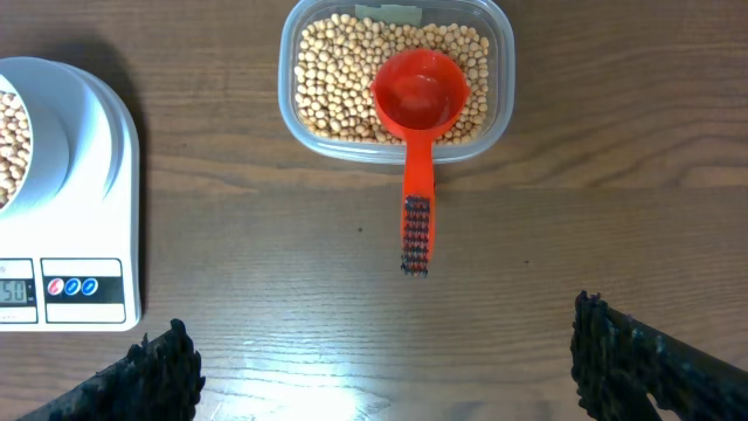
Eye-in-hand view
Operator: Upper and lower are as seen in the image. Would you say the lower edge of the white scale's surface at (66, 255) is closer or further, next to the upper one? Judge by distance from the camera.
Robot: Further
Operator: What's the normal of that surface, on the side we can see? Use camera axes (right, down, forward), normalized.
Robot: x=0.01, y=0.11, z=-0.99
